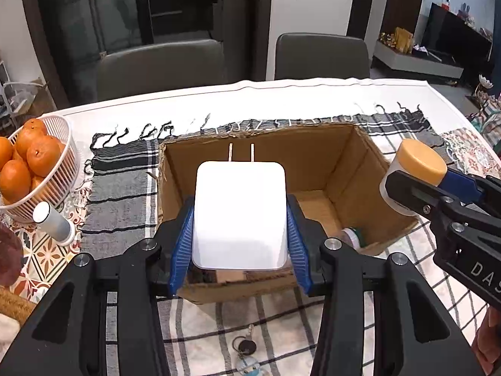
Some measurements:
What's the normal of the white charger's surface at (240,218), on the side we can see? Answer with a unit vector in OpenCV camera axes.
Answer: x=0.04, y=-0.22, z=-0.97
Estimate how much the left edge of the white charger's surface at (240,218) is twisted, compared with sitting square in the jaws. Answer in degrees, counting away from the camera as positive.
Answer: 1
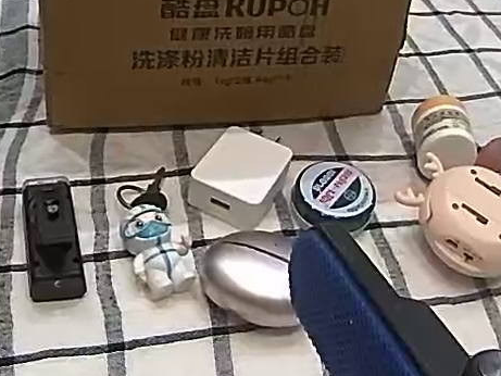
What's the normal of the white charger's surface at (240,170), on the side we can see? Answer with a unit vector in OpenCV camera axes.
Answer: x=0.15, y=-0.69, z=-0.70
